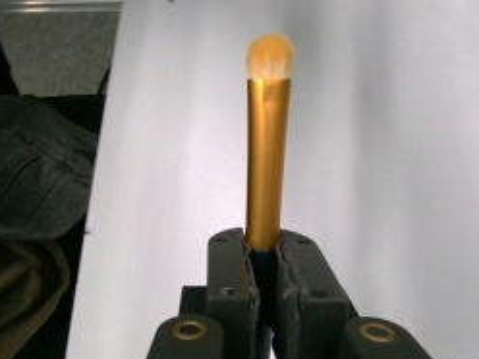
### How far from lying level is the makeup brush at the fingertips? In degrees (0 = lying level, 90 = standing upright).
51 degrees

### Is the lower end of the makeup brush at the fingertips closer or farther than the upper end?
farther

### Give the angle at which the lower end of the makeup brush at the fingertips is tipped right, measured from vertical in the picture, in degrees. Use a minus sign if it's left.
-2

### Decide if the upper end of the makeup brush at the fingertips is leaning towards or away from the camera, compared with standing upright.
away

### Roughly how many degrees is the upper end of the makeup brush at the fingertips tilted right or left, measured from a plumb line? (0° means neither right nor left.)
1 degree left

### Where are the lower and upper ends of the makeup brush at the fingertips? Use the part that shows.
(263, 250) and (272, 35)

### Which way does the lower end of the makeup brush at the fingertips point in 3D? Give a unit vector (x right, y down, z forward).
(0.00, 0.92, 0.40)

